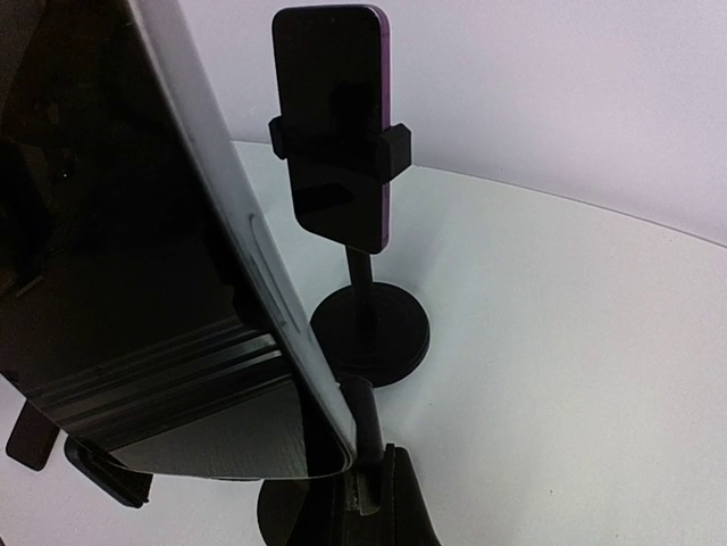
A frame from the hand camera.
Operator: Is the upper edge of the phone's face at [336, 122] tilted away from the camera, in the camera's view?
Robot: no
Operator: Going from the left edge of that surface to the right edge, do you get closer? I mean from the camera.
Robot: yes
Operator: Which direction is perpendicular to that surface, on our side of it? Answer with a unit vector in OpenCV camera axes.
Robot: x=-0.55, y=0.56, z=-0.62
